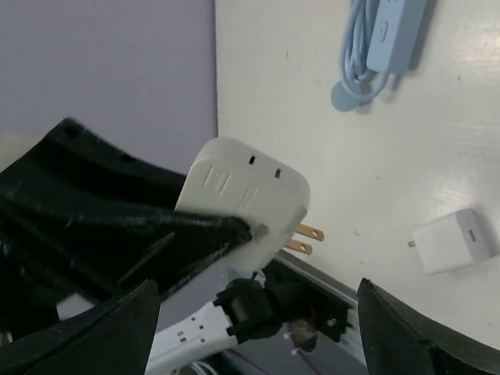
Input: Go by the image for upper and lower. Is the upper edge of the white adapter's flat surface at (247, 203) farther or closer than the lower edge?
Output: Closer
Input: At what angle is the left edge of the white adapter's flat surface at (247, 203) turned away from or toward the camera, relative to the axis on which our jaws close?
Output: 9 deg away from the camera
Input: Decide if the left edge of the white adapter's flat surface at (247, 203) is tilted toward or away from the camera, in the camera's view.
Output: Away from the camera
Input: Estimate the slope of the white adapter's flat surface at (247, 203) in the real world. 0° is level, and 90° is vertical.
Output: 48 deg
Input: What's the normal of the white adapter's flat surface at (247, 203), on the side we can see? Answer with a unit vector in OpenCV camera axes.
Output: x=-0.20, y=0.54, z=-0.81
